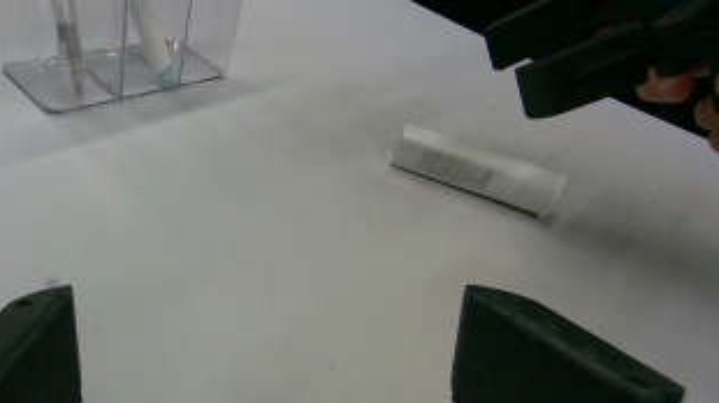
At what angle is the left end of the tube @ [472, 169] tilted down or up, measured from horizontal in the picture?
up by 19 degrees
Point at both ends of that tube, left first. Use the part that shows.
[395, 142] and [557, 199]
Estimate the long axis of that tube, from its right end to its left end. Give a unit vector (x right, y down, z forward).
[-0.93, -0.37, -0.02]
